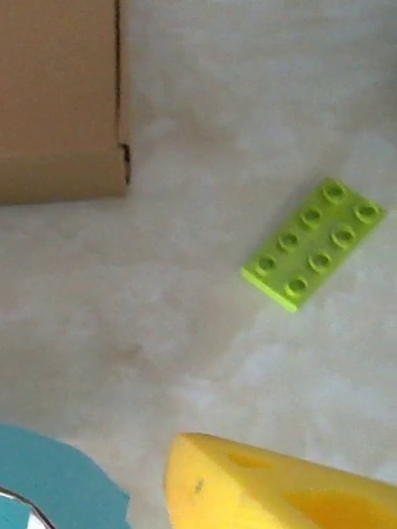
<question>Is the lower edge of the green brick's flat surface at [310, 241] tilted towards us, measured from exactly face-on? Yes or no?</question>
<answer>Yes.</answer>
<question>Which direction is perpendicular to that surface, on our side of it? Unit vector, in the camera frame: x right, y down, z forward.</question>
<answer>(0.00, -0.31, -0.95)</answer>
